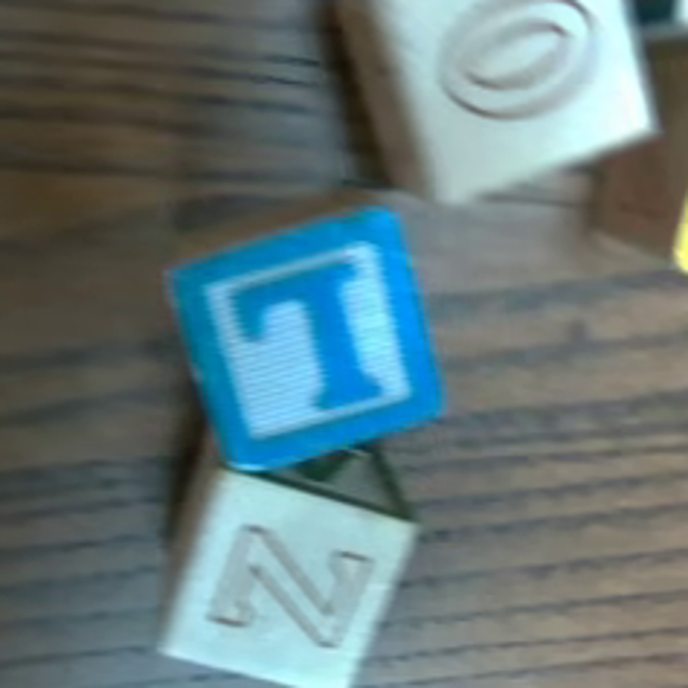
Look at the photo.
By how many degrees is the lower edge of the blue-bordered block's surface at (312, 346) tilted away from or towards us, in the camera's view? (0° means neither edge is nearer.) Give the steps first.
Normal (right, down, forward): (0.13, 0.23, -0.96)
Result: 14° away from us
